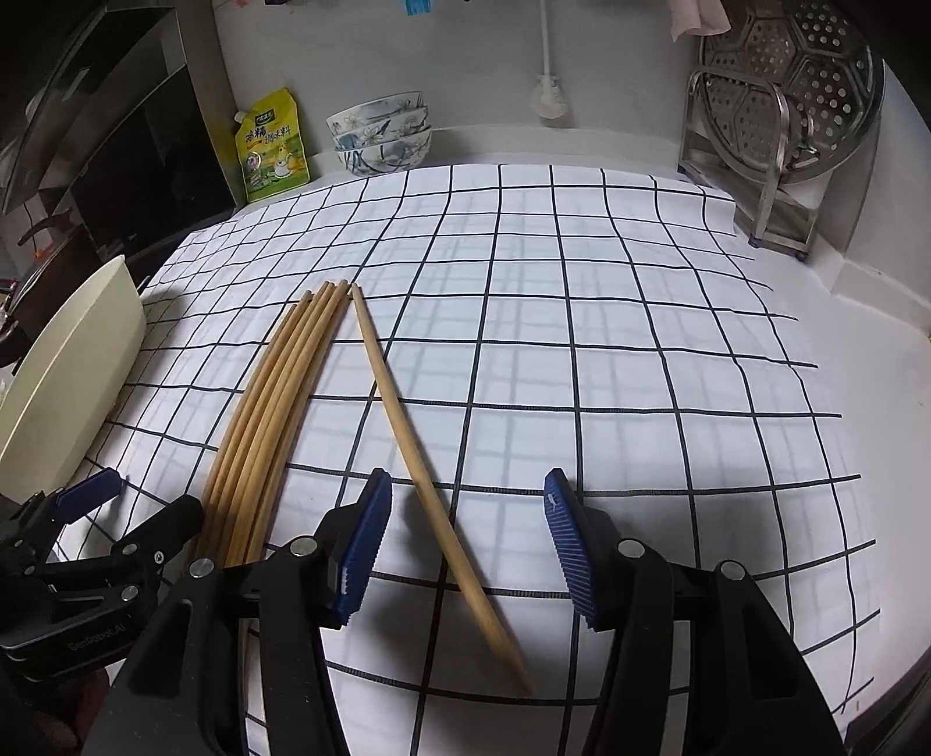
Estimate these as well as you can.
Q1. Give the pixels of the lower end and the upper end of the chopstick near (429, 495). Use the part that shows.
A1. (526, 695) and (350, 284)

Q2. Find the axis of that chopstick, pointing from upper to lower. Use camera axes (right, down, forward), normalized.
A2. (0.40, 0.67, -0.62)

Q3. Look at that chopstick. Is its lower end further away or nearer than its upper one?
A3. Nearer

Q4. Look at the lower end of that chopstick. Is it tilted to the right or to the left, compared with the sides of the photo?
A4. Right

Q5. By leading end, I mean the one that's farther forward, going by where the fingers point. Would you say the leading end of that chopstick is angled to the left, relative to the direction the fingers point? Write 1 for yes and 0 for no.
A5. 1

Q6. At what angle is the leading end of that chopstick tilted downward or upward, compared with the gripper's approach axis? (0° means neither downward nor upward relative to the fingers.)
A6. 35° up

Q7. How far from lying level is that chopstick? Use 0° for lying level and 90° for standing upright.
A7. 0°

